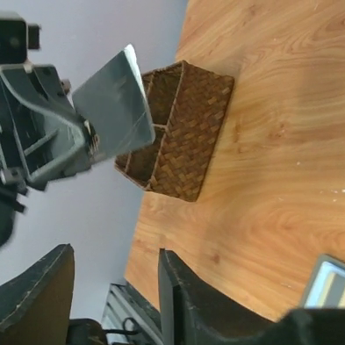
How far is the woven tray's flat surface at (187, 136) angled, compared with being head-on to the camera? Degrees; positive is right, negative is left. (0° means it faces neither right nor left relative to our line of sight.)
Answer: 23
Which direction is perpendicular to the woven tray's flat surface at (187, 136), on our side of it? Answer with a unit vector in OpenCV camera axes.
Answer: x=0.36, y=0.16, z=-0.92
